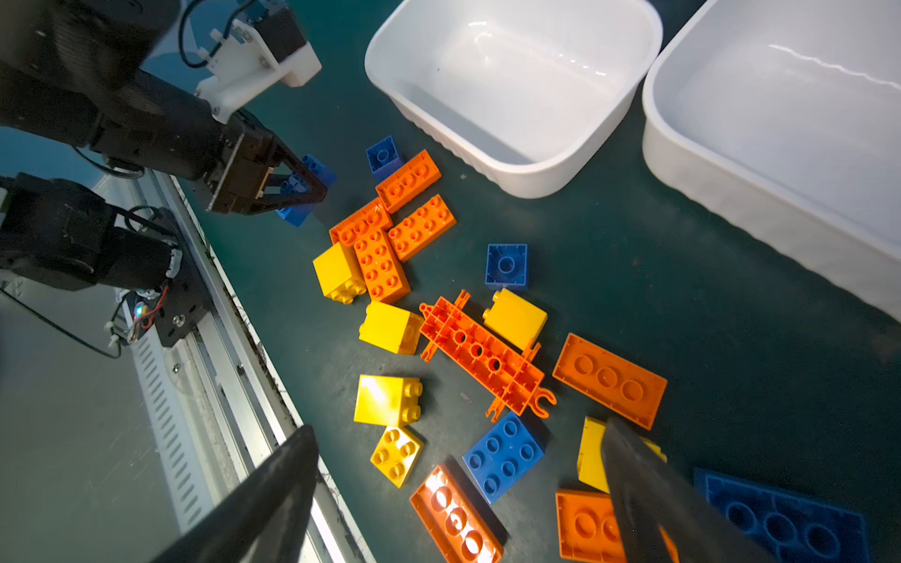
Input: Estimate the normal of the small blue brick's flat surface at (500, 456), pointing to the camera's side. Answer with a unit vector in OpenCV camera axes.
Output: (-0.32, -0.25, -0.91)
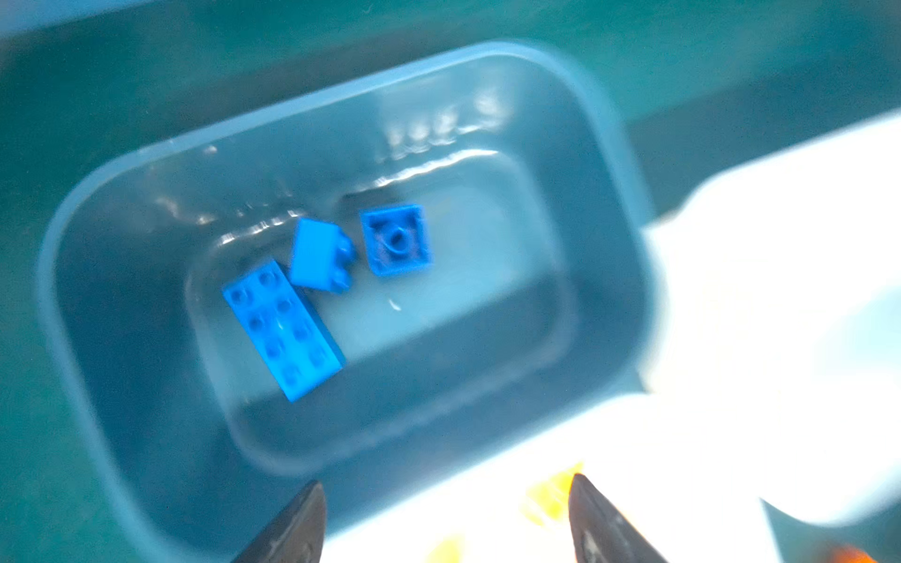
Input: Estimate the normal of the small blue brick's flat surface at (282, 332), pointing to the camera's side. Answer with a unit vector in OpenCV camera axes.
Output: (0.13, -0.11, -0.99)
